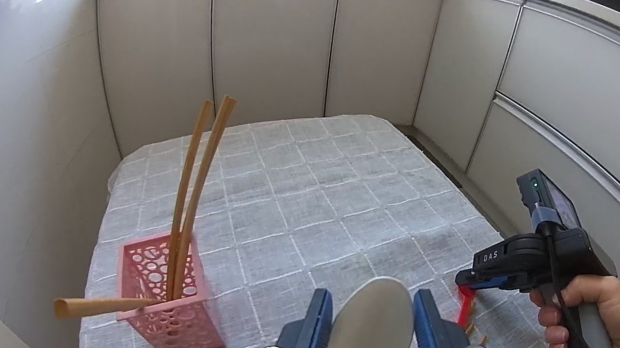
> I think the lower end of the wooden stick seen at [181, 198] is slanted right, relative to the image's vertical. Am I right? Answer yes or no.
no
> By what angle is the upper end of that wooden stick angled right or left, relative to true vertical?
33 deg right
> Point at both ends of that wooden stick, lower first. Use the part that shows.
[168, 299] and [208, 100]
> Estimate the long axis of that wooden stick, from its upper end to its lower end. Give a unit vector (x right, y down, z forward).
x=-0.27, y=0.96, z=-0.03
